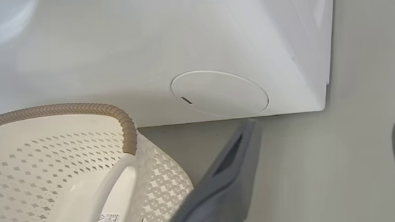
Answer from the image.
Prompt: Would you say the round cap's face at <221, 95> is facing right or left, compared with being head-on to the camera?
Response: Left.

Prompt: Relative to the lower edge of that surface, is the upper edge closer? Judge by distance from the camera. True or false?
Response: True.

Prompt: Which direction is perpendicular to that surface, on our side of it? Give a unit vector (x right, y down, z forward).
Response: x=-0.20, y=0.89, z=-0.40

